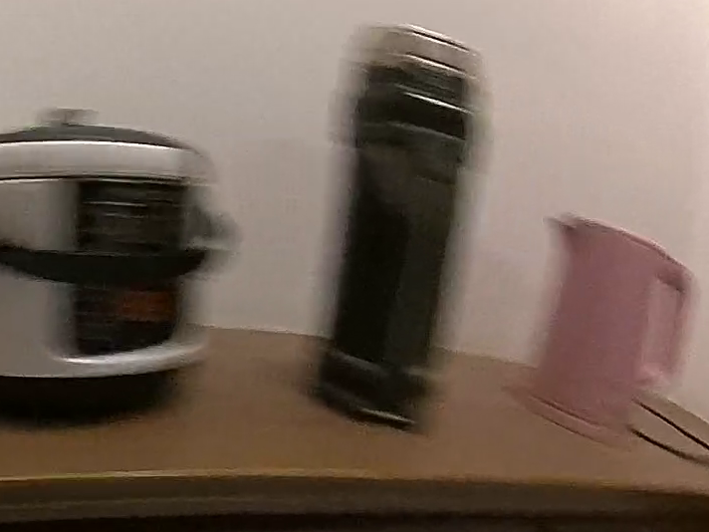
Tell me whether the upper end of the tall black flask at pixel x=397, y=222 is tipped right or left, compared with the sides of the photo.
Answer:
right
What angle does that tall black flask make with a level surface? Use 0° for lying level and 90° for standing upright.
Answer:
89°
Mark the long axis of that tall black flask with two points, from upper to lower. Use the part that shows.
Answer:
x=418, y=29 and x=362, y=418
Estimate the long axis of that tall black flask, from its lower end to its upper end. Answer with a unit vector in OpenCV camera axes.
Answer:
x=0.17, y=-0.98, z=-0.06
